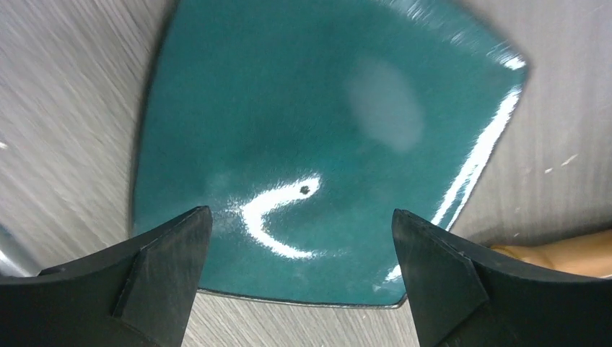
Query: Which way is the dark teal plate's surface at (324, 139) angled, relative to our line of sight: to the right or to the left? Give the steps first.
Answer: Normal (right, down, forward): x=0.23, y=0.41, z=-0.88
Result: Right.
